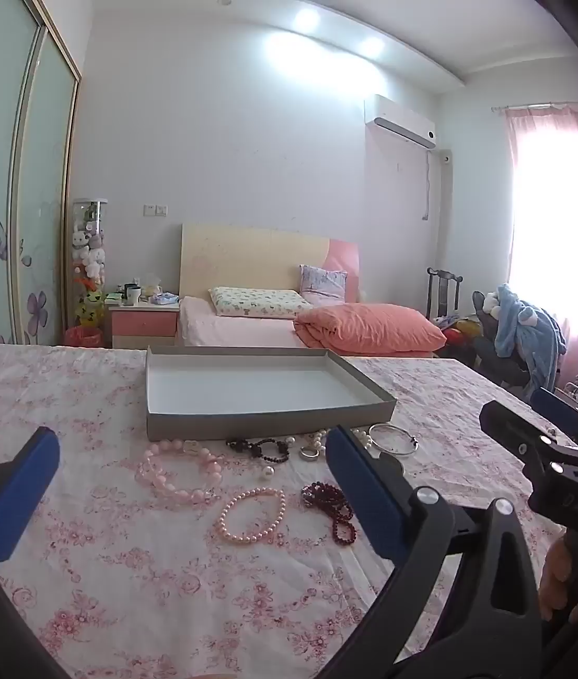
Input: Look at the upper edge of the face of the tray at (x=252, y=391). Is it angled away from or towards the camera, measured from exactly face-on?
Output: Away from the camera.
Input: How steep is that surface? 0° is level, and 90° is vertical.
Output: 1 degree.
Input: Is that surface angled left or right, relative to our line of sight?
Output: Right.
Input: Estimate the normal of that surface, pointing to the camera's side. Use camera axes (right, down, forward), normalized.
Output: [0.16, -0.94, -0.30]
